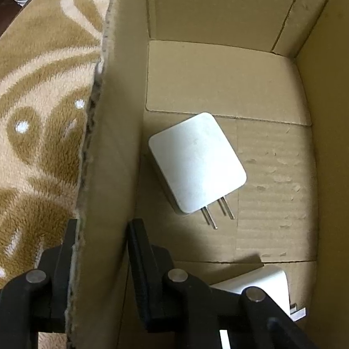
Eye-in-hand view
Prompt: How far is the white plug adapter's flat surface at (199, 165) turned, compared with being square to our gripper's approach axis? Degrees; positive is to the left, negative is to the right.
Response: 12

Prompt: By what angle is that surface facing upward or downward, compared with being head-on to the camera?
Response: upward by 15°

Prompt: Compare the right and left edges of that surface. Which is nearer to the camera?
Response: the left edge

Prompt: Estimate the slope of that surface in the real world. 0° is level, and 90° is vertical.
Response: 4°

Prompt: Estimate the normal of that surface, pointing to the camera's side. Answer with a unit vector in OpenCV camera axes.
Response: [0.10, -0.22, -0.97]

